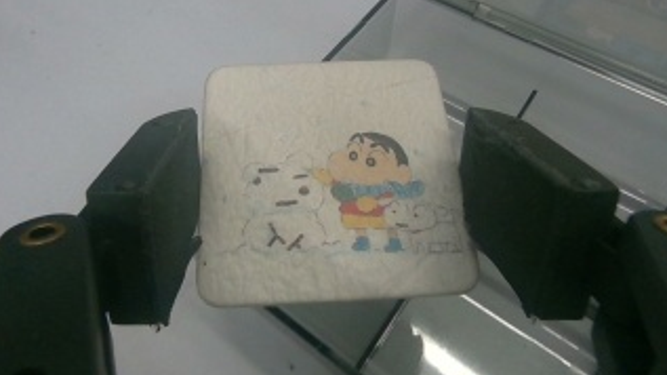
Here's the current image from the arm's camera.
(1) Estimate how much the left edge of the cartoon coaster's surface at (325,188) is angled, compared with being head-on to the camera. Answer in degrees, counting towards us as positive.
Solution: 7
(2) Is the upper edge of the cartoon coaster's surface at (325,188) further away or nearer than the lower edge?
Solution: Further away
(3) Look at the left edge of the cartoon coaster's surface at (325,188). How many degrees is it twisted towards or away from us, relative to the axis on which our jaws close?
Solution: Towards by 3°
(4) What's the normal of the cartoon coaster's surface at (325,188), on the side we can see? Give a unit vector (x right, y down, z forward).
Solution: [0.13, -0.31, -0.94]
